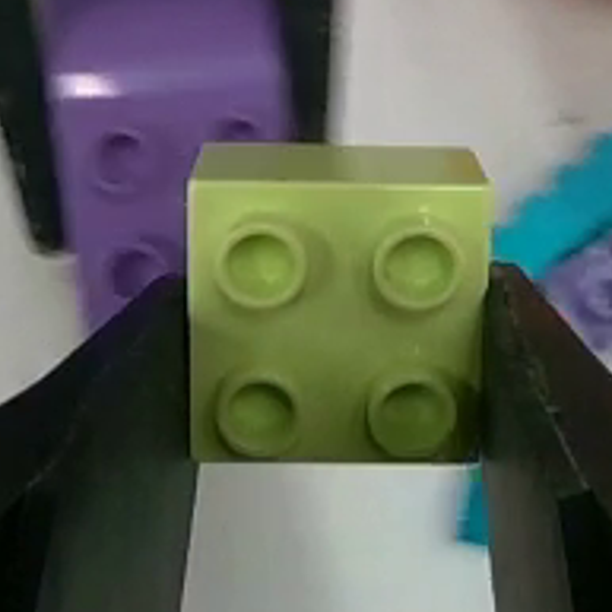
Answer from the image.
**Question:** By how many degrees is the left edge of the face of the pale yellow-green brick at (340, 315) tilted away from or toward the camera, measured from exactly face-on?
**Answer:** 1° away

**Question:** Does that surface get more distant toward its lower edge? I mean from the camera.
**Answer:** yes

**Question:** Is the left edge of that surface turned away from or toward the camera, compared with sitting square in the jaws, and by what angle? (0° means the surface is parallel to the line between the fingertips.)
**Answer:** 2° toward

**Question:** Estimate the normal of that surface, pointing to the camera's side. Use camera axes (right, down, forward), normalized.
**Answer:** x=-0.04, y=0.21, z=-0.98

